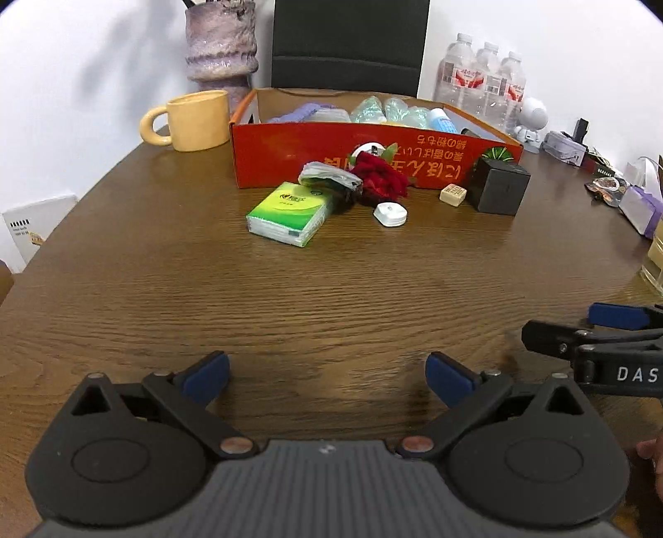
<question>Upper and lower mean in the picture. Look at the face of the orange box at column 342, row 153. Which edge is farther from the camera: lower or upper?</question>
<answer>Lower</answer>
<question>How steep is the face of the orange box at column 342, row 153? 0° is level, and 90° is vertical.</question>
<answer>85°</answer>
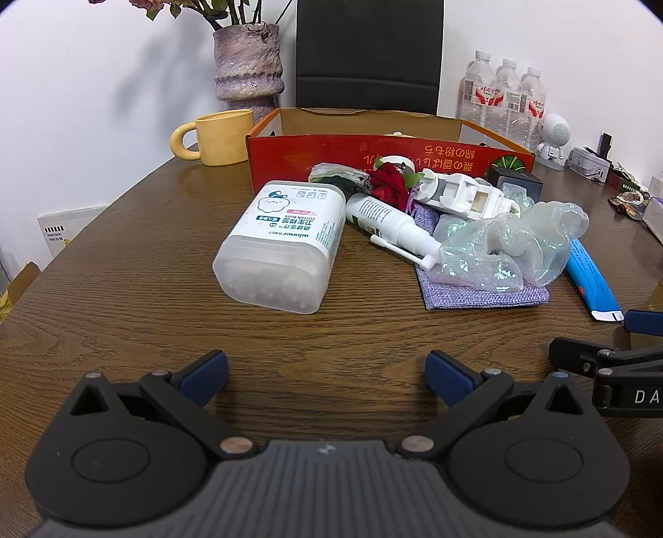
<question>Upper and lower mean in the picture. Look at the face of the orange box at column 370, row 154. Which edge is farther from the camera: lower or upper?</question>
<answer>Lower</answer>
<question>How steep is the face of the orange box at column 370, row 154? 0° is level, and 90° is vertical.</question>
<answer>86°</answer>
